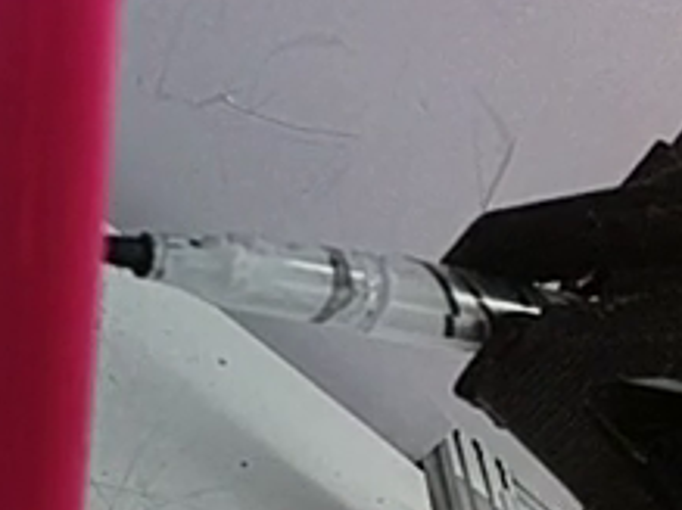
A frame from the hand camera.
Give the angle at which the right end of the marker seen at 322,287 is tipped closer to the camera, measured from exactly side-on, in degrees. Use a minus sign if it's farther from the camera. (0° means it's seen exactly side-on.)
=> -35
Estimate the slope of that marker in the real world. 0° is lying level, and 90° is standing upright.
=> 17°
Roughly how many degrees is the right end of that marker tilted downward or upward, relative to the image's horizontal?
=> 9° down
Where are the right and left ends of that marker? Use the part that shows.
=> 538,324 and 105,253
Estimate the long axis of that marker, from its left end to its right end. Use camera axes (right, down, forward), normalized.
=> [0.82, 0.15, 0.56]
